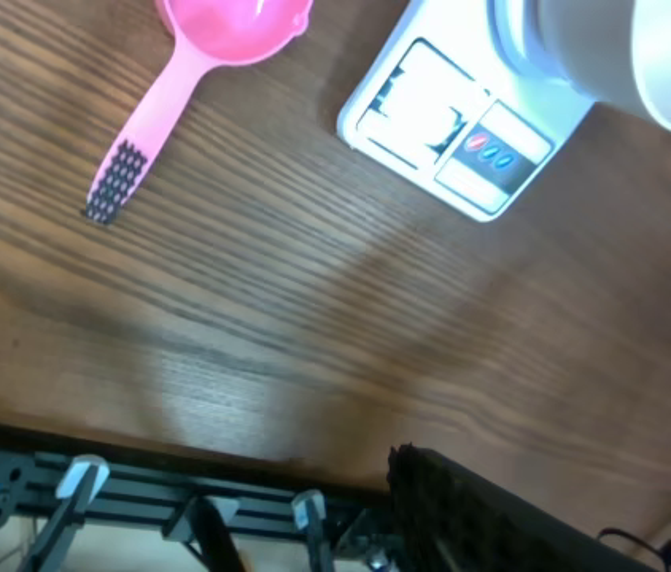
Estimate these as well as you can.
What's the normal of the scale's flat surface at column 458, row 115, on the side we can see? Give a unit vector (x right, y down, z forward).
(0.47, 0.54, -0.70)
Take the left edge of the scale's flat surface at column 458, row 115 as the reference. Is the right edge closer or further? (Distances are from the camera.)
Further.
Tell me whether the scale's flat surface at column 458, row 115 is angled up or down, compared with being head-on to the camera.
Down.
